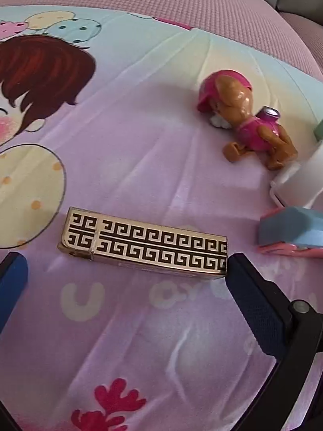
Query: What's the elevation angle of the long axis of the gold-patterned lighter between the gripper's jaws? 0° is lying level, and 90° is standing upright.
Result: 3°
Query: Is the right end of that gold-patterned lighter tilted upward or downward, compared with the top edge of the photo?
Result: downward
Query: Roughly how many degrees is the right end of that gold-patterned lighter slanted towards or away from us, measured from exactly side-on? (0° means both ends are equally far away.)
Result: 5° away from us
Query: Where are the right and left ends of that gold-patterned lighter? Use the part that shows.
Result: (228,259) and (62,228)
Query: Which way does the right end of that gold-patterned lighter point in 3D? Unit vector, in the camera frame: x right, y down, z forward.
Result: x=0.97, y=0.19, z=0.12
